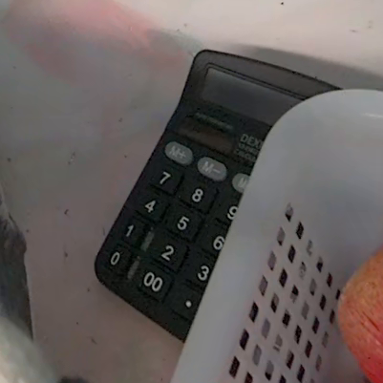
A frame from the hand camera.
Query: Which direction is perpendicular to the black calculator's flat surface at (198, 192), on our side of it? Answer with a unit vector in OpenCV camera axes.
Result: x=-0.24, y=-0.35, z=-0.90
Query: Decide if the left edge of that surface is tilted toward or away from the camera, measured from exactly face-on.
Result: away
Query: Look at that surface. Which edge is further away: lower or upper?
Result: upper
